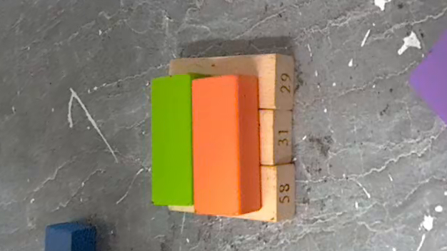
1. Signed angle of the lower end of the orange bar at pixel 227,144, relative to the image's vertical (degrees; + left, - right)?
1
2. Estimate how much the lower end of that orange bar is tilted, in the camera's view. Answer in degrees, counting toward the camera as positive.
-2
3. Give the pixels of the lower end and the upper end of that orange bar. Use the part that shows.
226,216 and 228,75
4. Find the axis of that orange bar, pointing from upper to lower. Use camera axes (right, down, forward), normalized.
x=0.00, y=1.00, z=-0.01
